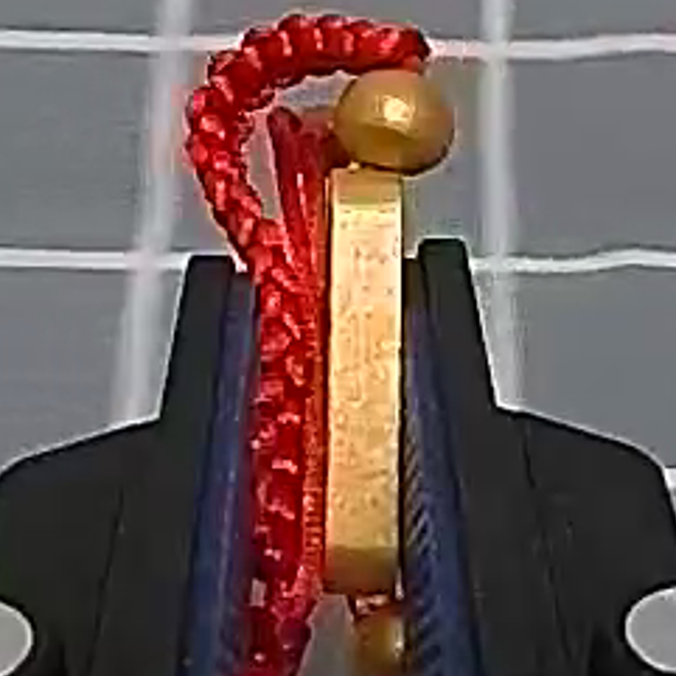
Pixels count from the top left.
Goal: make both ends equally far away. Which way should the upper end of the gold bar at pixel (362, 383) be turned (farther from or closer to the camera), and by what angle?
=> turn it 22° closer to the camera
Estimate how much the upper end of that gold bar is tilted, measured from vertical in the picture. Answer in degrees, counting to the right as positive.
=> 0
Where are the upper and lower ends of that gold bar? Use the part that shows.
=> (360, 166) and (364, 598)
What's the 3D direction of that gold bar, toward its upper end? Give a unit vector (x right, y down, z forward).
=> (0.00, -0.92, 0.40)
